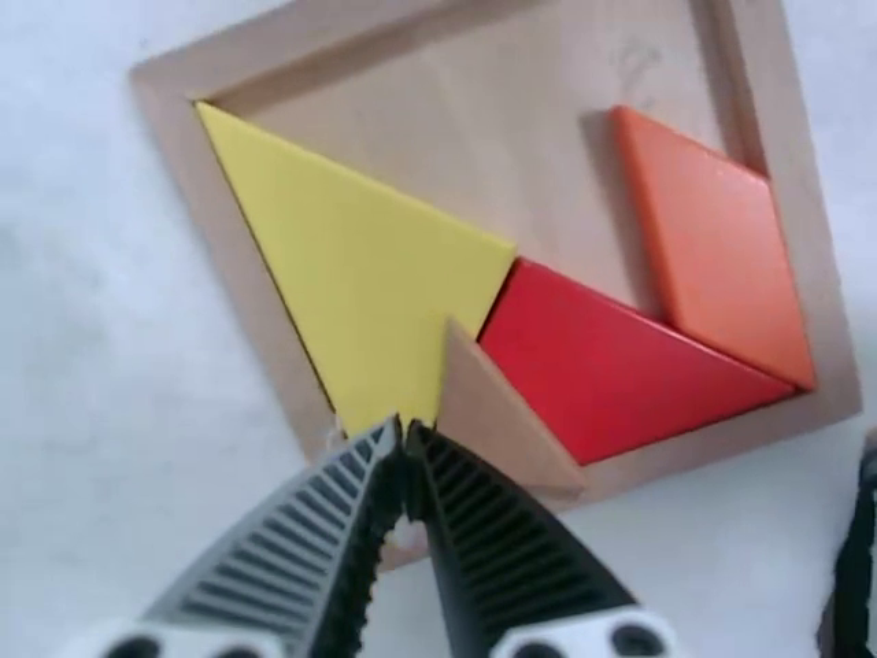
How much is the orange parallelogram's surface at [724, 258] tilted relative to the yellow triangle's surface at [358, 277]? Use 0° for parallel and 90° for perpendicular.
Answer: 4 deg
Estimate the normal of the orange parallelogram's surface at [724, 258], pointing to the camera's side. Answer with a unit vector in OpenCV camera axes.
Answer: (0.06, 0.22, -0.97)
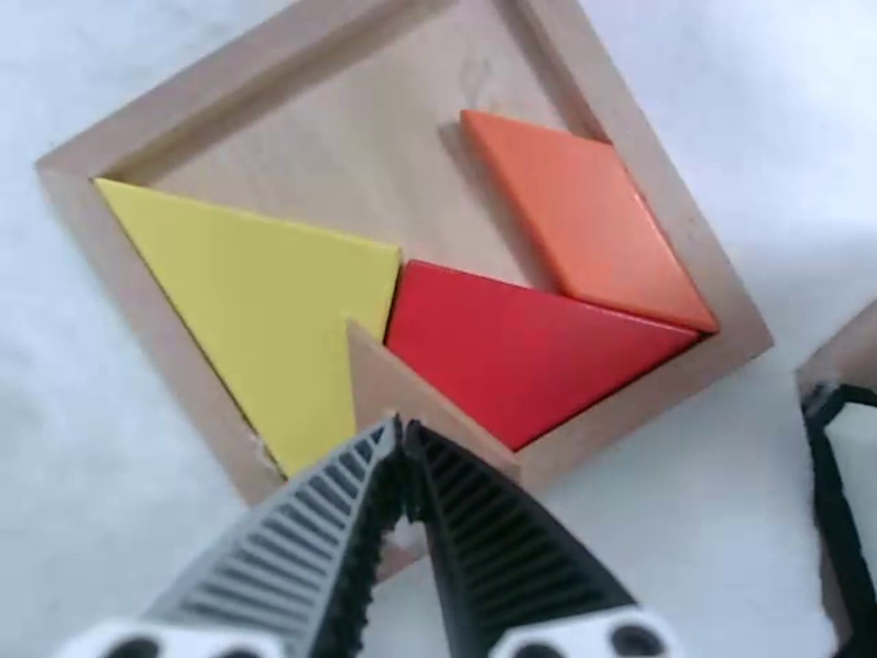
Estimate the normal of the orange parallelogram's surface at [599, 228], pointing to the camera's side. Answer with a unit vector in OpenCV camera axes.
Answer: (0.06, 0.00, -1.00)
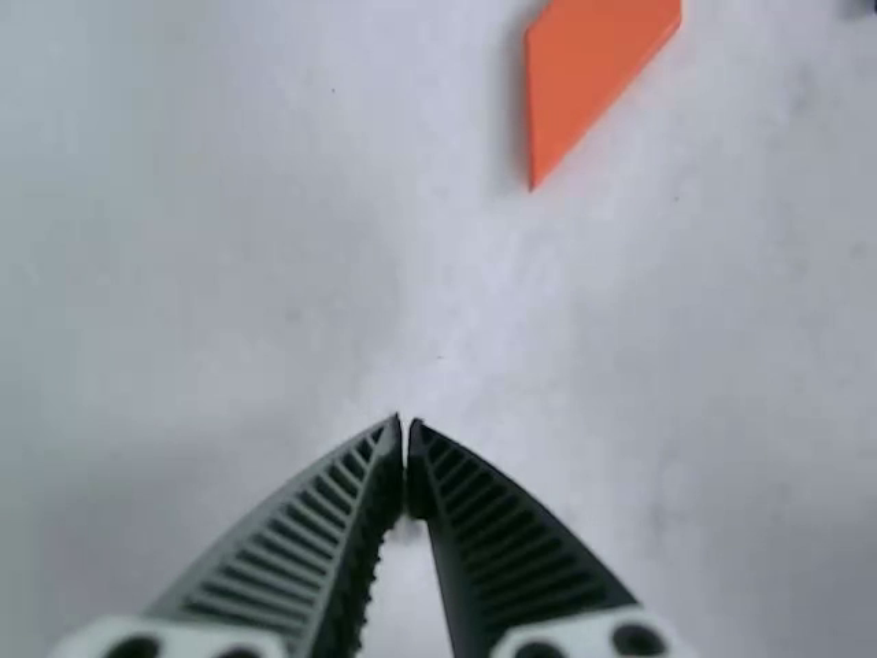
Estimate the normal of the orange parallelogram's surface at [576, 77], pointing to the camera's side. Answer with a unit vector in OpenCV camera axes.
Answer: (-0.11, 0.08, -0.99)
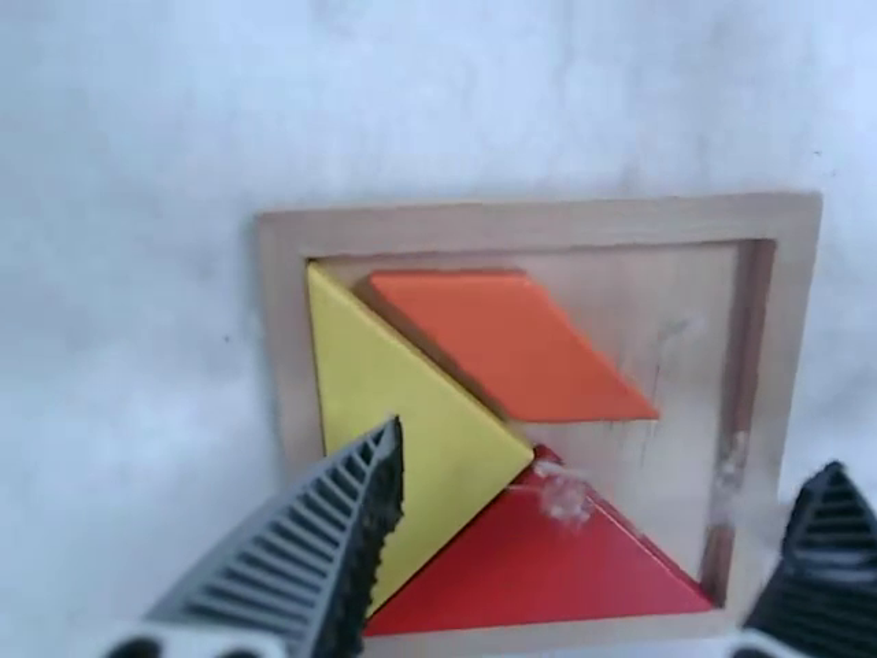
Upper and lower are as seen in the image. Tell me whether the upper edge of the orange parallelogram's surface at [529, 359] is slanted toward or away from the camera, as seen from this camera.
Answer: Toward
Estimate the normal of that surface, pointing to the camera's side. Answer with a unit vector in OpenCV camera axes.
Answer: (0.13, 0.37, -0.92)
